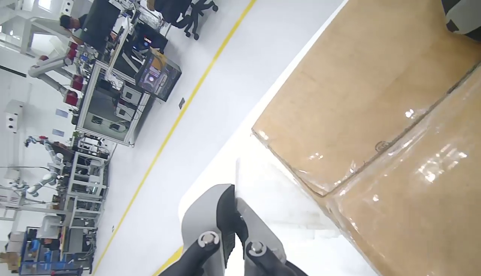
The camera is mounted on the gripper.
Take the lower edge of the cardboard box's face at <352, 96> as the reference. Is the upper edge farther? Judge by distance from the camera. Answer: Yes
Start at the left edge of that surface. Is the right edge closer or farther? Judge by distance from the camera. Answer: Closer
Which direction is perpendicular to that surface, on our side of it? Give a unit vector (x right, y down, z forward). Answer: x=-0.68, y=-0.37, z=-0.63
